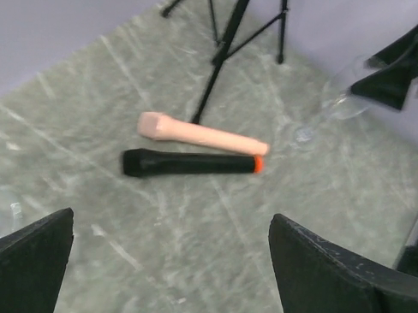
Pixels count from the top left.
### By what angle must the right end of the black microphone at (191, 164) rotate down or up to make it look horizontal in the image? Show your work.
Ends: right (262, 165); left (121, 162)
Result: Turn it up by 1°.

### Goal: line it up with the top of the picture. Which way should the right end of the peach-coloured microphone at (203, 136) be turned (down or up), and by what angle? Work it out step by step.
Ends: right (268, 149); left (138, 123)
Result: Turn it up by 12°.

